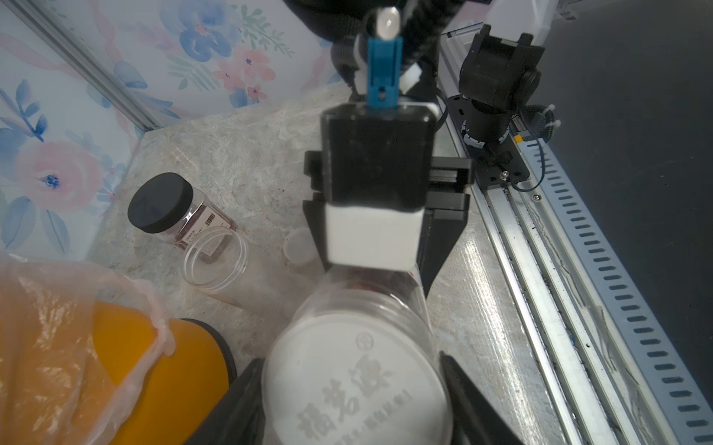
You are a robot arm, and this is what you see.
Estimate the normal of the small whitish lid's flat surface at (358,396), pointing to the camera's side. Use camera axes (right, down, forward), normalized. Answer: x=-0.10, y=0.04, z=-0.99
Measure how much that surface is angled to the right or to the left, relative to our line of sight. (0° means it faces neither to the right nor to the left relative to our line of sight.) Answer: 6° left
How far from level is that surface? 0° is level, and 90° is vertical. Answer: 31°
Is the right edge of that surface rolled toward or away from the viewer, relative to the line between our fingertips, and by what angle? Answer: 7° toward
